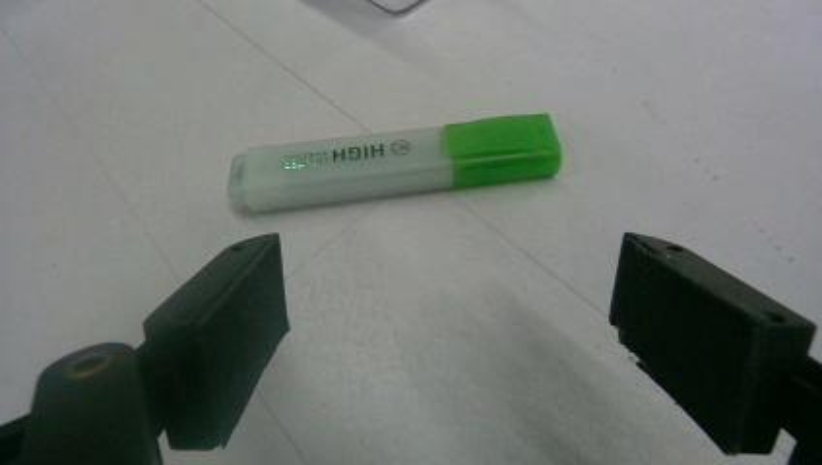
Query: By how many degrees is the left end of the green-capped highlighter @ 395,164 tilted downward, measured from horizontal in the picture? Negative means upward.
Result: 7
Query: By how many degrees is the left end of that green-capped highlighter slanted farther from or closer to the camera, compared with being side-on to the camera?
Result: 1 degree farther
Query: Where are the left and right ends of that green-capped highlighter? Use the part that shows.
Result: 227,184 and 560,145
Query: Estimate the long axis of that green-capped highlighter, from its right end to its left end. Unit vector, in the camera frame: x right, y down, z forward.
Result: [-0.99, 0.12, 0.00]
